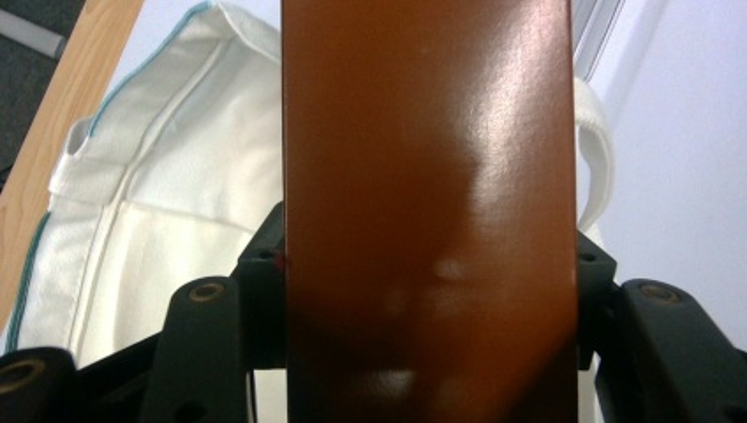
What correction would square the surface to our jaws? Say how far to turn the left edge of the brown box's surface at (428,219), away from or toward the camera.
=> Turn it 2° toward the camera.
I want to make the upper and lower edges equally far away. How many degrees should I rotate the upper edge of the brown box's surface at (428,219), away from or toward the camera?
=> Turn it 2° away from the camera.
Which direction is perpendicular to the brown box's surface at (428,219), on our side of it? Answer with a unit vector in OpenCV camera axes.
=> [-0.03, 0.01, -1.00]
